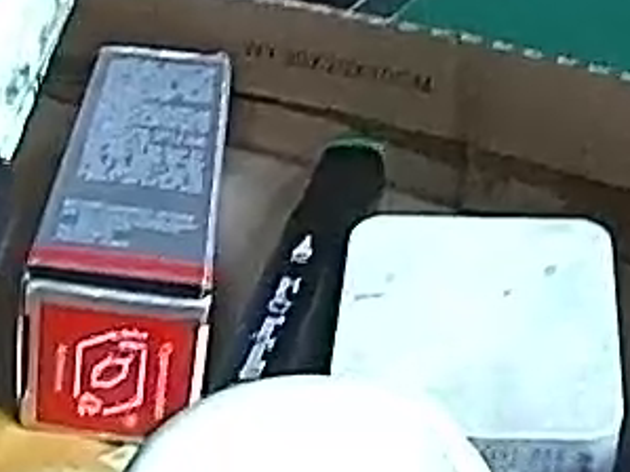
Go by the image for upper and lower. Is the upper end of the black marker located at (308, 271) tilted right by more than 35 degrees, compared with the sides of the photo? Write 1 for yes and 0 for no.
0
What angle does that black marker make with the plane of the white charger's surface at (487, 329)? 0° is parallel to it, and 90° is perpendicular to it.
10 degrees
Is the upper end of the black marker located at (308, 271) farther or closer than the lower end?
farther
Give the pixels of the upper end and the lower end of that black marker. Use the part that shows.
(359, 139) and (258, 403)
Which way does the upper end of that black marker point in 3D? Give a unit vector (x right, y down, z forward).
(0.20, -0.52, 0.83)
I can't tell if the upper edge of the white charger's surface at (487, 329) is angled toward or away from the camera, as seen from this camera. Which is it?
away
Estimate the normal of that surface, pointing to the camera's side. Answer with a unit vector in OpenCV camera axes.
(-0.05, -0.75, -0.66)
